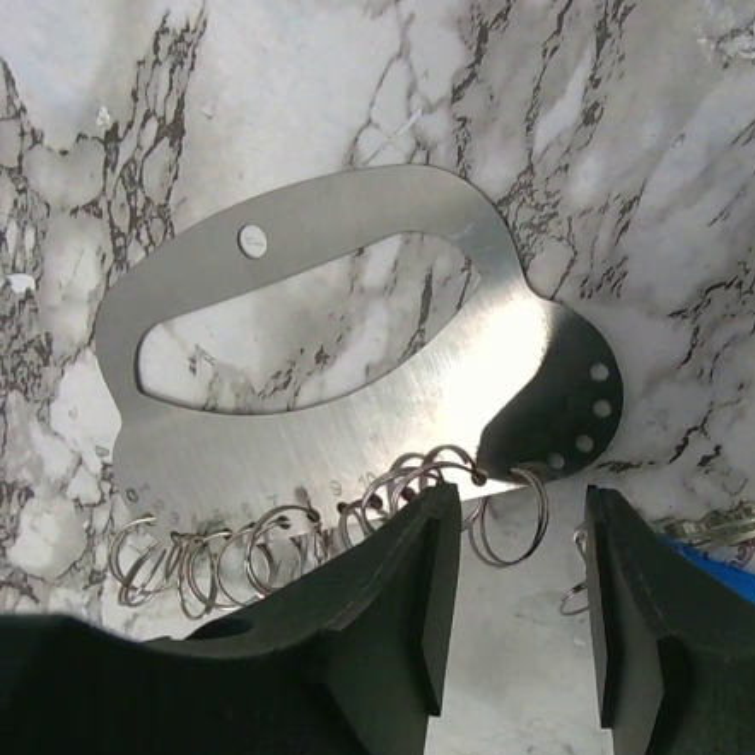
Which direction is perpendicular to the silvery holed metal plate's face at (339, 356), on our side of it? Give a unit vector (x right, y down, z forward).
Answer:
x=-0.45, y=0.28, z=-0.85
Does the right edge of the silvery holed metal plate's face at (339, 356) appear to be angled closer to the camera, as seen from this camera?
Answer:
Yes
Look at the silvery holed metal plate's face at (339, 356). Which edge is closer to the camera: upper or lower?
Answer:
Upper
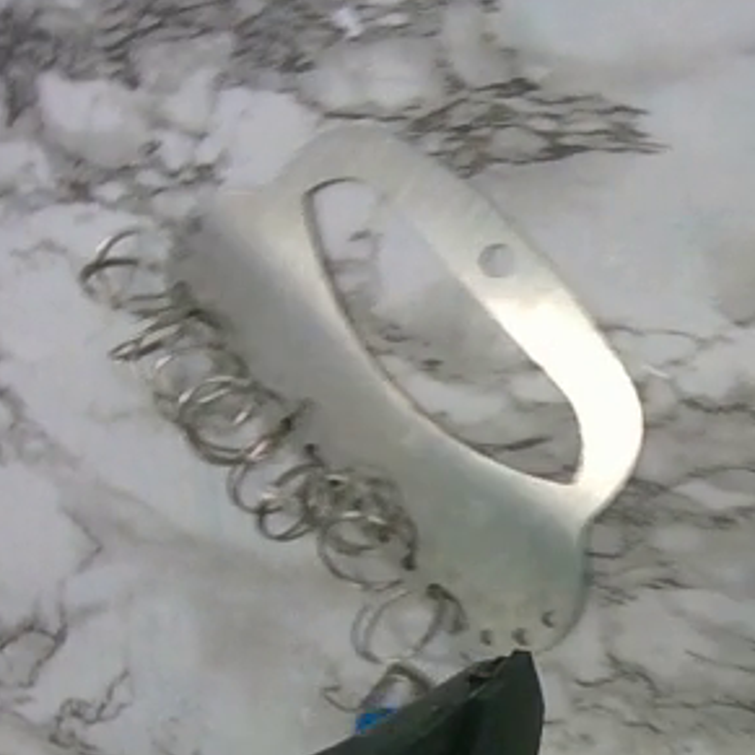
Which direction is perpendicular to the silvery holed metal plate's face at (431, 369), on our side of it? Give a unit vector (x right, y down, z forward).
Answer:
x=-0.59, y=-0.10, z=-0.80
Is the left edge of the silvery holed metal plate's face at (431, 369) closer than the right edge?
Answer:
No
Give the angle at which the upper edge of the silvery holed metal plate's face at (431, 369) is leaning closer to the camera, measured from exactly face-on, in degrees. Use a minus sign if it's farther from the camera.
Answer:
-7
